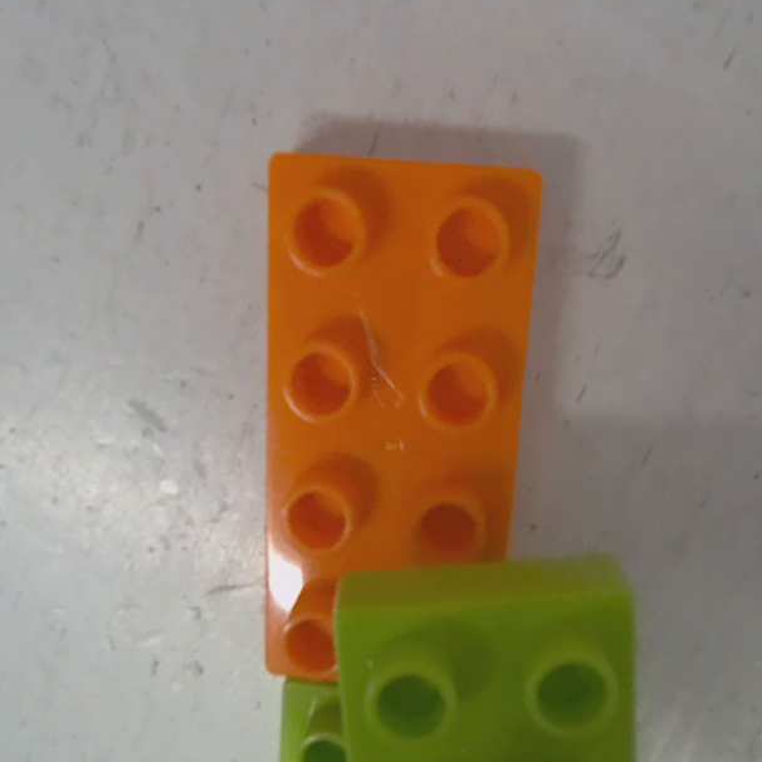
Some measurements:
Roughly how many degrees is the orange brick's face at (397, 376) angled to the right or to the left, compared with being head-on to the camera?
3° right.

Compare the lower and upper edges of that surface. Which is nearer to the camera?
Upper.

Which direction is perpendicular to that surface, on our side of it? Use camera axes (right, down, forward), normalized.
[0.03, 0.20, -0.98]

